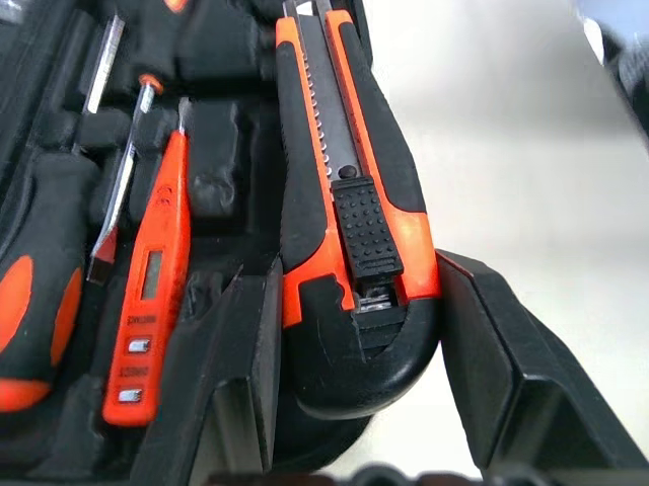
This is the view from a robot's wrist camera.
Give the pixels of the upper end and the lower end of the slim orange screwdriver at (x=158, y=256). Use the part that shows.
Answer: (x=189, y=99) and (x=126, y=425)
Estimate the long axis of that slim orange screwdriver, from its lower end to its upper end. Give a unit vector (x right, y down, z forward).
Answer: (-0.02, -0.88, 0.47)
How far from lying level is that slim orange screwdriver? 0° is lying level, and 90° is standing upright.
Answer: 1 degree
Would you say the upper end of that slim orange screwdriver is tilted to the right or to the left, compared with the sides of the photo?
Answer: To the right
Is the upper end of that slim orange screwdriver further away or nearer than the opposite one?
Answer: Further away
